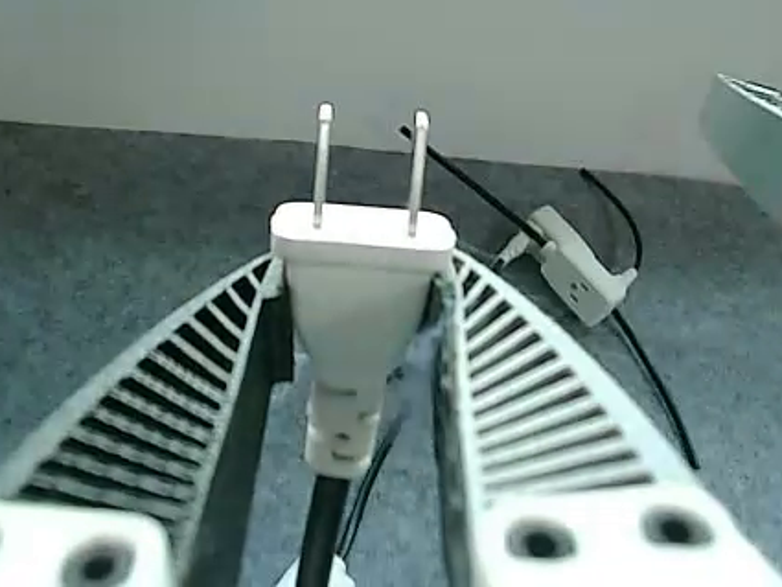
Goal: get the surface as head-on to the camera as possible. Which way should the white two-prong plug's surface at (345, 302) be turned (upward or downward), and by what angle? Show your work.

Normal (right, down, forward): [-0.05, 0.55, -0.84]
Result: Turn it 34 deg upward

